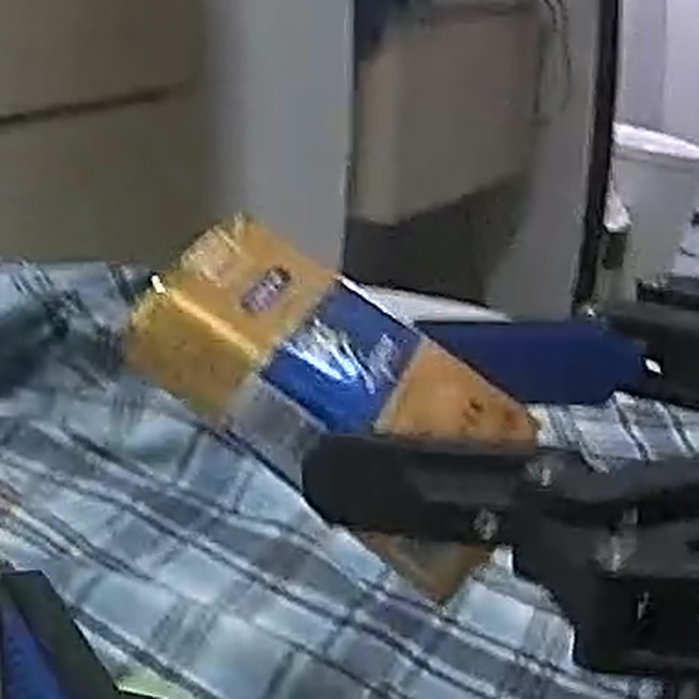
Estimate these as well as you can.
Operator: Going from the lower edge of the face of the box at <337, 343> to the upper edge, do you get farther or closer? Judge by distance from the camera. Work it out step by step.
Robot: Normal (right, down, forward): x=0.50, y=-0.71, z=-0.49
Result: Farther.
